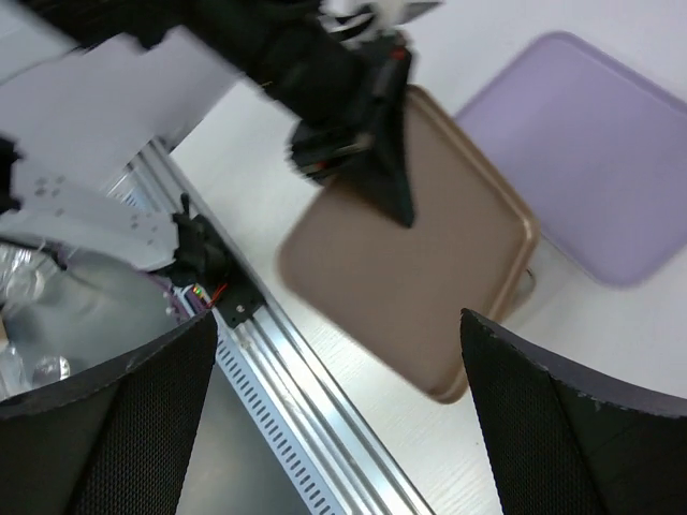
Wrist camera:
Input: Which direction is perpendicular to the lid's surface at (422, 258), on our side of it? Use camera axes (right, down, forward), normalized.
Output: (0.45, 0.01, -0.89)
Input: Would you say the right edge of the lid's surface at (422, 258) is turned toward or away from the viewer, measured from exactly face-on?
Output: Away.
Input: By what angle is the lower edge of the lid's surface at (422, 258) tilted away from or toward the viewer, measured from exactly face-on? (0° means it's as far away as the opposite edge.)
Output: 1° away.
